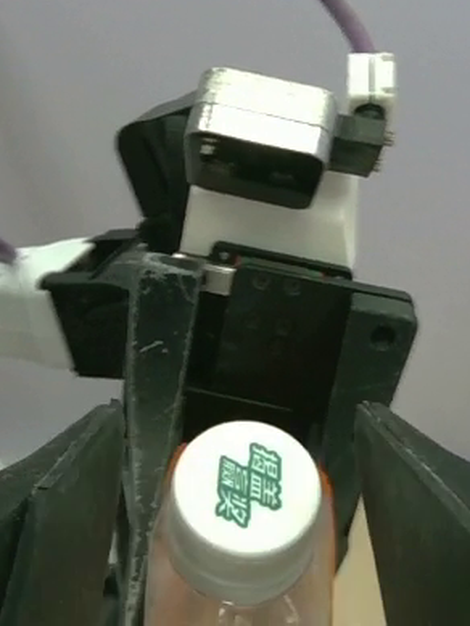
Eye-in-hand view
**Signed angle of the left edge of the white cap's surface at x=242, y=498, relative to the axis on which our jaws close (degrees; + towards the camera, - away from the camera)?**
3

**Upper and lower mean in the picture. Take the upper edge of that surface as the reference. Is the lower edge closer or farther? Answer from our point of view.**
Closer.

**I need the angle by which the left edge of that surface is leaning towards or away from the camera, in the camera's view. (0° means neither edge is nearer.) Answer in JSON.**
{"direction": "towards", "degrees": 3}

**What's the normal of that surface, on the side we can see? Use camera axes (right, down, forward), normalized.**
(0.04, -0.73, -0.68)

